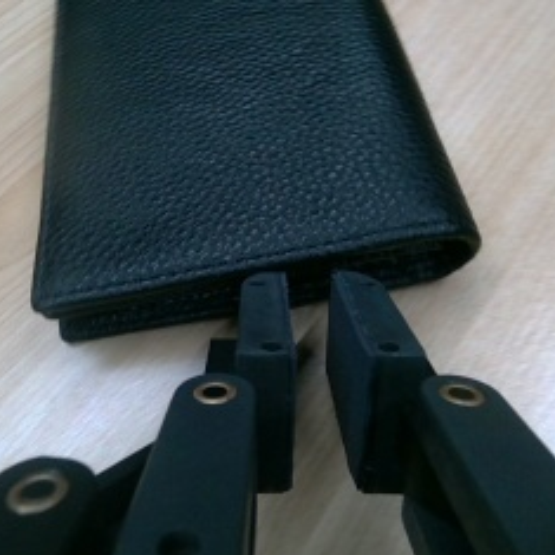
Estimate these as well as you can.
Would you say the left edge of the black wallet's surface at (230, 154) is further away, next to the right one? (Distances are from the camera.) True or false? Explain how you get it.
Normal (right, down, forward): x=-0.07, y=-0.46, z=-0.89
Result: true
